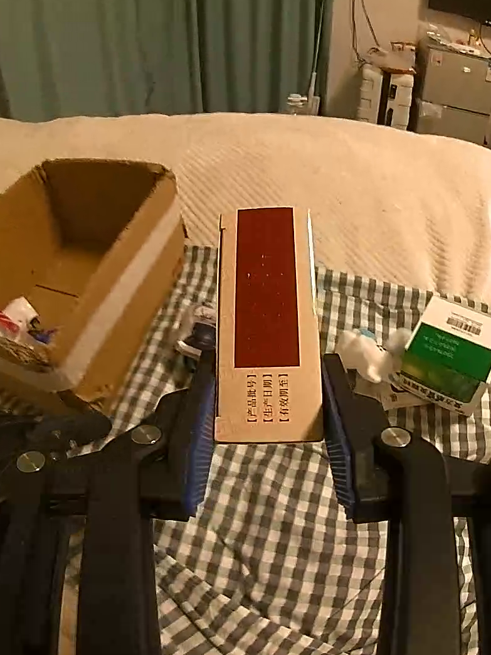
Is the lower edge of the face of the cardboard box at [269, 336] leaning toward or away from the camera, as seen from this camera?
toward
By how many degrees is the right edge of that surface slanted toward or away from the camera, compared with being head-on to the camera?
toward by 5°
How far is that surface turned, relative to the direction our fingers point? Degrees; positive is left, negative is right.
7
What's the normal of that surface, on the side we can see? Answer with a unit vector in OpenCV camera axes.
x=-0.15, y=-0.24, z=-0.96
